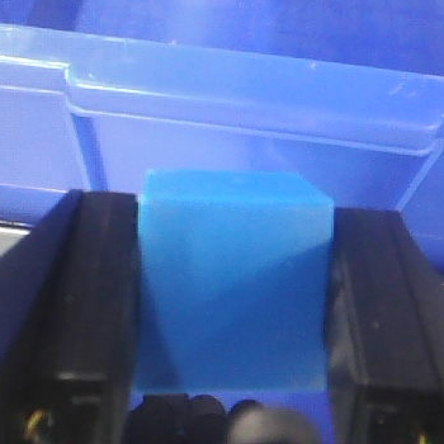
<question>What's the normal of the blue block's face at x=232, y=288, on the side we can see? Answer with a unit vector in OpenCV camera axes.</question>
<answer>[0.05, 0.37, -0.93]</answer>
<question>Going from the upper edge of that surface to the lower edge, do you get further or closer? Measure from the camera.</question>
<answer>further</answer>
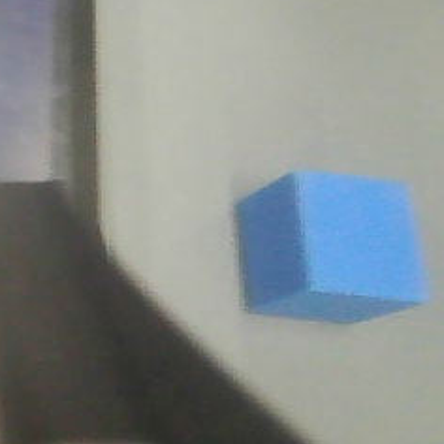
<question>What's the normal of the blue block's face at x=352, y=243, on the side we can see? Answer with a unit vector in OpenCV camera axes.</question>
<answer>[0.45, -0.24, -0.86]</answer>
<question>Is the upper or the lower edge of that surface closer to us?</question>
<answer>the lower edge</answer>
